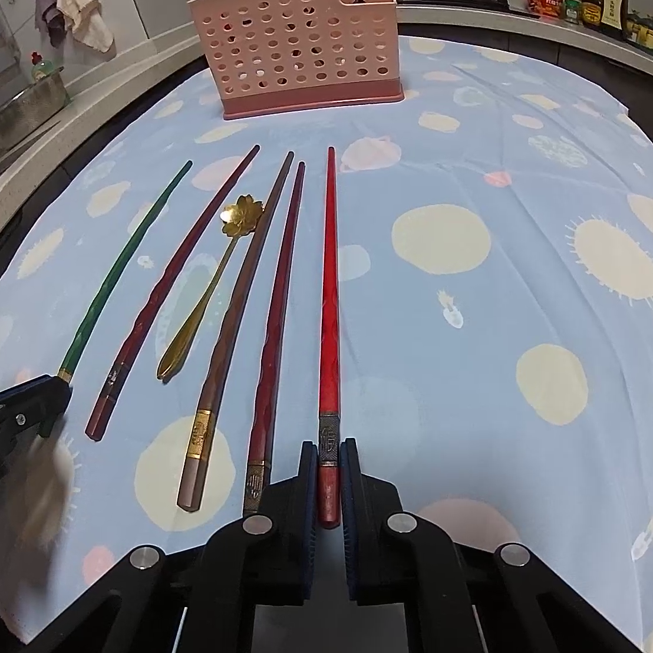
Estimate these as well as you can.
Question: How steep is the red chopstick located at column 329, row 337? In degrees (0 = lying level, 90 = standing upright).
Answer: 1°

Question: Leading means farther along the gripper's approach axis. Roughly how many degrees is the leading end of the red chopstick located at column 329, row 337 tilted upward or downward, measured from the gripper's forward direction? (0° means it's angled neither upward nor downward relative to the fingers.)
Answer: 45° up

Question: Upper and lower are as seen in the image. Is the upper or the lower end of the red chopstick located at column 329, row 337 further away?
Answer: upper

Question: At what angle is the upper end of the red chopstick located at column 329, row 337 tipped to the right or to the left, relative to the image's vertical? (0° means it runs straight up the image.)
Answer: 0°

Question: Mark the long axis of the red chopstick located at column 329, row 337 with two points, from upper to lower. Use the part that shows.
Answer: column 331, row 147 and column 328, row 528

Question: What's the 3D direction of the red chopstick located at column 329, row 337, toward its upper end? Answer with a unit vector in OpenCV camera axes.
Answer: [0.01, -0.81, 0.58]

